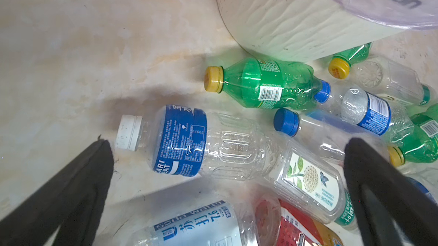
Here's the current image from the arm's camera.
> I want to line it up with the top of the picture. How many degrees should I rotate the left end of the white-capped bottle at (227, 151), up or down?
Turn it 16 degrees down
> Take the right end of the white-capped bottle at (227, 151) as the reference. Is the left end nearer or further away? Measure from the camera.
Nearer
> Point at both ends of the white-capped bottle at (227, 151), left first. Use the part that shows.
(120, 121) and (345, 185)
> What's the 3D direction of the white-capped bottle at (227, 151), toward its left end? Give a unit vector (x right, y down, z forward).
[-0.93, -0.25, -0.26]
